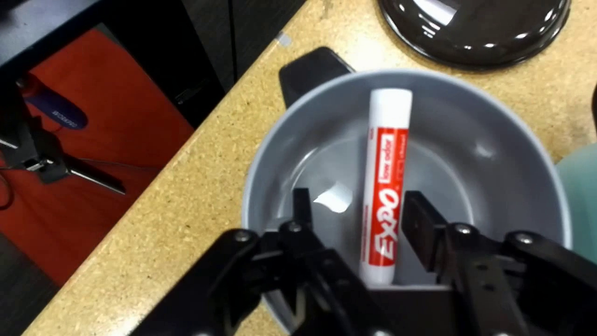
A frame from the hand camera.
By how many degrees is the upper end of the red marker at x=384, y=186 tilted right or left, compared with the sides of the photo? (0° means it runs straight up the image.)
right by 5°
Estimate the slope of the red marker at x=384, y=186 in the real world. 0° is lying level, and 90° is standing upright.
18°
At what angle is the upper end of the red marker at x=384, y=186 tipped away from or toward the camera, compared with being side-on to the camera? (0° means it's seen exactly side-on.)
toward by 7°
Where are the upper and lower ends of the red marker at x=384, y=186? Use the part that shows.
x=392, y=88 and x=375, y=285
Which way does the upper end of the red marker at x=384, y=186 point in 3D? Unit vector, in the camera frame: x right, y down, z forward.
(0.07, -0.99, -0.07)
